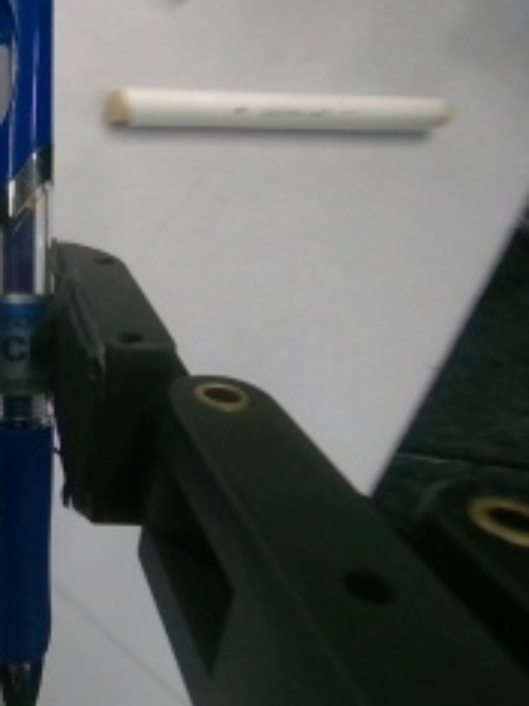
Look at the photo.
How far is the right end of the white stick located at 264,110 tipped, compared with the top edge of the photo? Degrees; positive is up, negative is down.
-2
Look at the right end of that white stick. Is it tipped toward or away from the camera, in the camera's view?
Away from the camera.
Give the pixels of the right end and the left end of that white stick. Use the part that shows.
449,116 and 106,105
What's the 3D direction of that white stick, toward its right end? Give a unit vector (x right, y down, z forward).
x=0.78, y=-0.07, z=0.63
